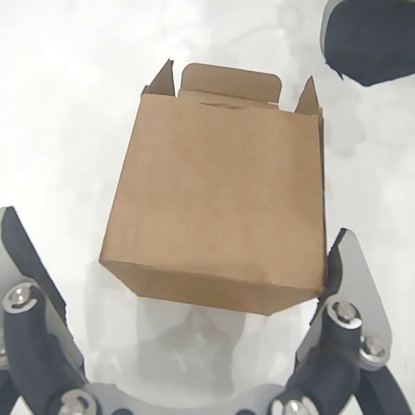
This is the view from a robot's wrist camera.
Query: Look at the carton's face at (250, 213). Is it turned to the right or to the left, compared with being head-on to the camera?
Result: right
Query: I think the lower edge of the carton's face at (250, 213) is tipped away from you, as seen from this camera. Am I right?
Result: no
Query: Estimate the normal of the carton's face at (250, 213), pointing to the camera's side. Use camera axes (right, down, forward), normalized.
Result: [0.08, -0.38, -0.92]
